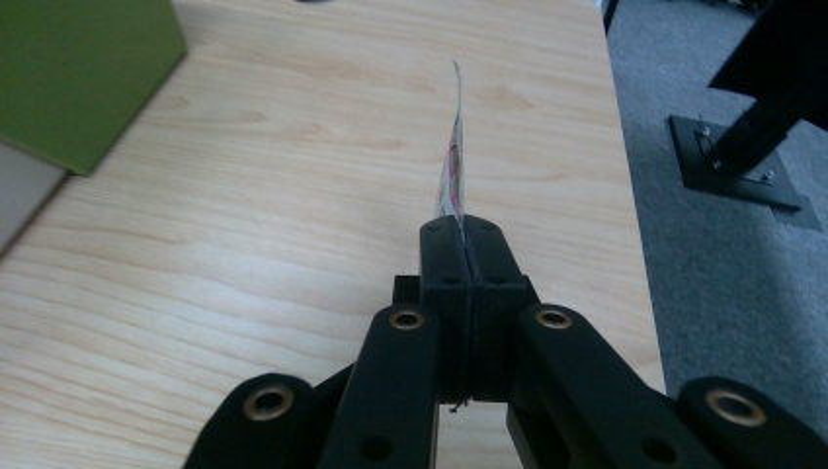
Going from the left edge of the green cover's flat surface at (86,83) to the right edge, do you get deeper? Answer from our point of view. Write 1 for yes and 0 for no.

1

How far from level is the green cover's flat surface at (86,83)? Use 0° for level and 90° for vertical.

90 degrees.

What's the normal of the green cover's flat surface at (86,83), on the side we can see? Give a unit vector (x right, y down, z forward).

(0.99, 0.15, 0.00)

